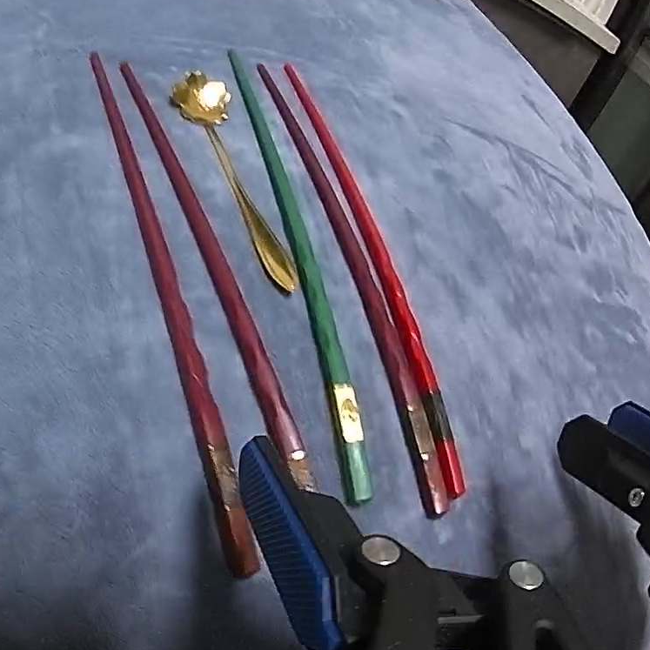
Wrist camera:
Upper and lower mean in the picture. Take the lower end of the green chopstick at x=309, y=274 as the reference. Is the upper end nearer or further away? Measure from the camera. Further away.
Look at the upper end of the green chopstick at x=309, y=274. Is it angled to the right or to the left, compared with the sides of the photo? Left.
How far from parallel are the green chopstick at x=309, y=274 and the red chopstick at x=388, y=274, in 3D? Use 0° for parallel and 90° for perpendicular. 2°.
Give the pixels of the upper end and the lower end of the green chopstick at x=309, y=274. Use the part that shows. x=229, y=51 and x=361, y=504
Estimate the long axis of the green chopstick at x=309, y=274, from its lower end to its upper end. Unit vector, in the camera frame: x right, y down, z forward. x=-0.24, y=-0.86, z=0.46
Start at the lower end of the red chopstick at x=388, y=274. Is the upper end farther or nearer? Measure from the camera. Farther.
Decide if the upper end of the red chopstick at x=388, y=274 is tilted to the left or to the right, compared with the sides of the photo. Left.
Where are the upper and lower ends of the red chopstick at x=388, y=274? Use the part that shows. x=285, y=65 and x=457, y=497
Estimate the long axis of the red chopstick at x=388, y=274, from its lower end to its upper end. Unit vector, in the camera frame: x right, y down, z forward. x=-0.27, y=-0.86, z=0.44
